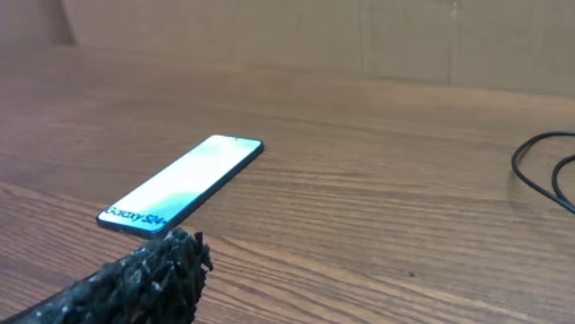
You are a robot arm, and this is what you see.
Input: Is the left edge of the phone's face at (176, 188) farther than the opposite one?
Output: Yes
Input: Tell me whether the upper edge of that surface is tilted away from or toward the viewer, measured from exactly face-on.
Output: Away from the viewer
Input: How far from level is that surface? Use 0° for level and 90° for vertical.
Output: 1°
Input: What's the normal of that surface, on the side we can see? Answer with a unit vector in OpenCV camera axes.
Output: x=-0.18, y=-0.83, z=-0.53
